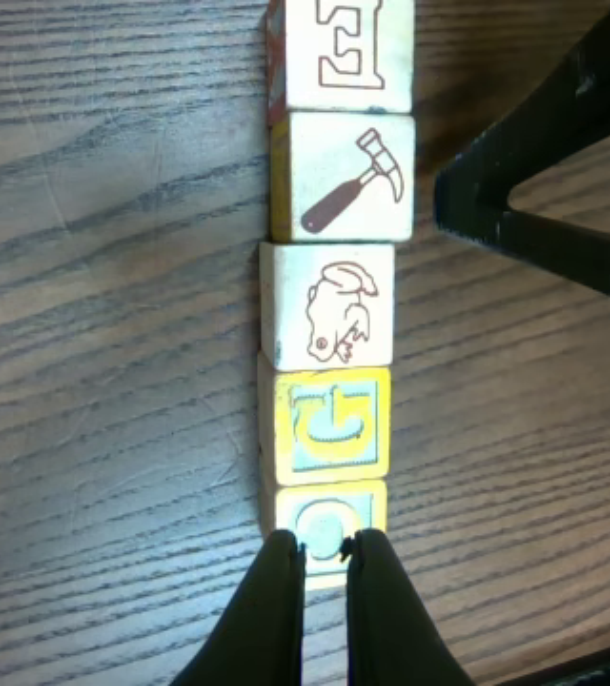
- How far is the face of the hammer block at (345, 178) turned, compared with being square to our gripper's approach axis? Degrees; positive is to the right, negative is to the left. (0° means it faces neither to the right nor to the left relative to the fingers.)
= 14
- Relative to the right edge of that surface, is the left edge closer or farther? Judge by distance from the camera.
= Closer
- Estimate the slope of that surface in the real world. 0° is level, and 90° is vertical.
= 1 deg
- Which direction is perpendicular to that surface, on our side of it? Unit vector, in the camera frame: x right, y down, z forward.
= [0.21, 0.17, -0.96]
